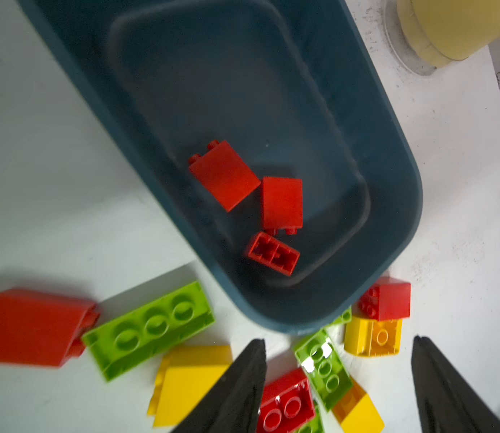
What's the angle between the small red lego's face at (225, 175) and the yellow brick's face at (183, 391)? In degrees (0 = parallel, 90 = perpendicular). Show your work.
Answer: Normal (right, down, forward): (0.13, -0.04, -0.99)
Other normal: (0.12, -0.01, -0.99)
Result: 2 deg
